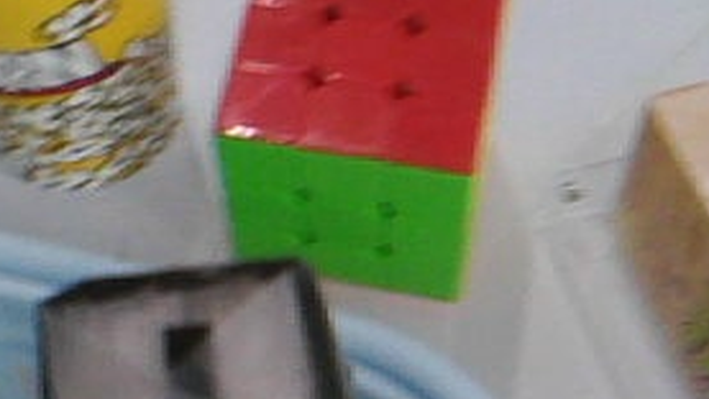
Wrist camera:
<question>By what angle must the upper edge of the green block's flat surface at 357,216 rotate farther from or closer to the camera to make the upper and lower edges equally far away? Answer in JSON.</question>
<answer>{"turn": "farther", "degrees": 60}</answer>
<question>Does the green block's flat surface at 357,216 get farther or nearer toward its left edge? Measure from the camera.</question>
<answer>farther</answer>
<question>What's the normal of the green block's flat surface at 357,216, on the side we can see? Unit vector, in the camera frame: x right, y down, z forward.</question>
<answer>x=-0.18, y=0.84, z=-0.51</answer>
